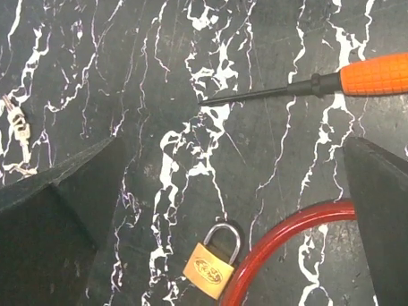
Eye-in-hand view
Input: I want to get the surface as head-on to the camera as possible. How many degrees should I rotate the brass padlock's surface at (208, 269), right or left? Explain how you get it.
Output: Normal (right, down, forward): (-0.39, 0.06, -0.92)
Result: turn it right by 23 deg
